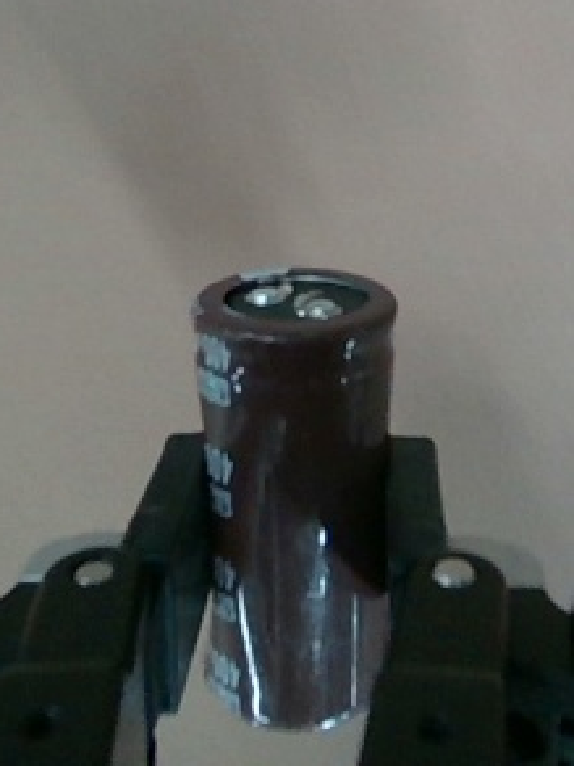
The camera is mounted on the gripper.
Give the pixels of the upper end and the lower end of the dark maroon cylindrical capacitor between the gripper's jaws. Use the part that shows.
x=281, y=269 and x=309, y=728
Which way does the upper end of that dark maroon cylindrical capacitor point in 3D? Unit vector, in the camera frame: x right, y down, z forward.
[-0.06, -0.92, -0.38]
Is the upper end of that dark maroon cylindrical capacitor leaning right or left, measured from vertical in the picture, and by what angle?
3° left
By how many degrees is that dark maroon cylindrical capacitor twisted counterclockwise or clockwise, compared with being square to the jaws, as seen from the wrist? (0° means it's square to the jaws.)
1° counterclockwise
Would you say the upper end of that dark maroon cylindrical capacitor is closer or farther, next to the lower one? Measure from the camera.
closer
